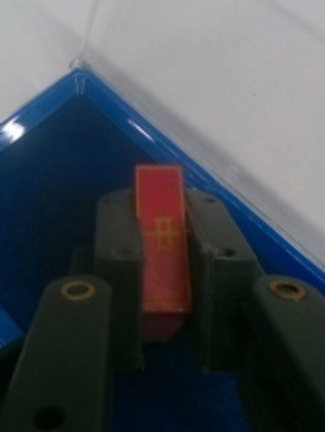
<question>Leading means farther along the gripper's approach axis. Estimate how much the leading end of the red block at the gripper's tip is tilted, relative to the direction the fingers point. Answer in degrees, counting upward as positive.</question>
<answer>46</answer>
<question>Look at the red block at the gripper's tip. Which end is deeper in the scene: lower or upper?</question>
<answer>Upper.</answer>
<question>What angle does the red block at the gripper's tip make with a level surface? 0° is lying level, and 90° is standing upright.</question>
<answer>2°.</answer>
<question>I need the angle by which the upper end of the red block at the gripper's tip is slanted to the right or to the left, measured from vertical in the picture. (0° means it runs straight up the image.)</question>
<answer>4° left.</answer>
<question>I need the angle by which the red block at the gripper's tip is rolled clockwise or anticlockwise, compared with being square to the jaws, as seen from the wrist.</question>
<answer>2° anticlockwise.</answer>
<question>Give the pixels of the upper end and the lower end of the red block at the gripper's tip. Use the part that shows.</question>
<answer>(157, 164) and (170, 340)</answer>
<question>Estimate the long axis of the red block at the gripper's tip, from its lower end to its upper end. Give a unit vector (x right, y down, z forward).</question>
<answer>x=-0.07, y=-0.92, z=0.40</answer>
